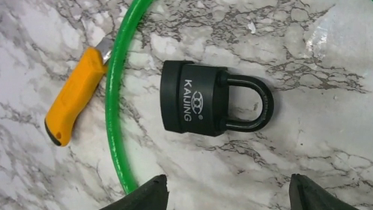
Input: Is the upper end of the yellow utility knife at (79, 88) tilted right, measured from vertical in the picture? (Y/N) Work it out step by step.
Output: Ends: upper (109, 37); lower (47, 141)
Result: Y
